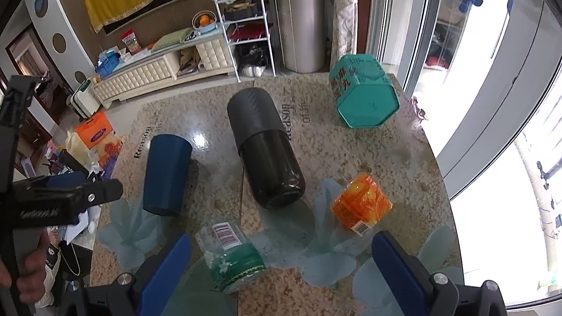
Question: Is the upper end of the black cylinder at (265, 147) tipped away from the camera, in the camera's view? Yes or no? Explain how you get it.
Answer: Ends: upper (245, 88); lower (285, 207)
Axis, lower to upper (right, down, forward): (-0.31, -0.85, 0.42)
Result: Yes

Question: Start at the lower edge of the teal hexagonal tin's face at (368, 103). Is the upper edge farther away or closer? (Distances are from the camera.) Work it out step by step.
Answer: Normal (right, down, forward): (0.04, 0.82, -0.56)
Result: Closer

